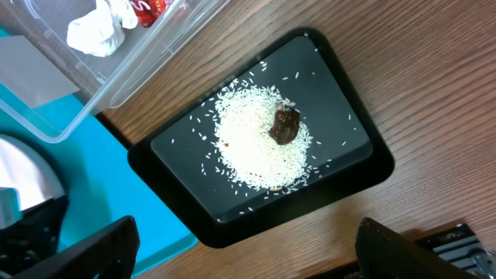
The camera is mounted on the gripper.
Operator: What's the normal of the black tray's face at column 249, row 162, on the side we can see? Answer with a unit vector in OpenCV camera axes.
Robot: [-0.15, 0.43, -0.89]
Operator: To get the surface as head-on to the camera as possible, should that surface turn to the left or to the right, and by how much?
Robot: turn it 10 degrees right
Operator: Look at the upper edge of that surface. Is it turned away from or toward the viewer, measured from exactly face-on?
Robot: toward
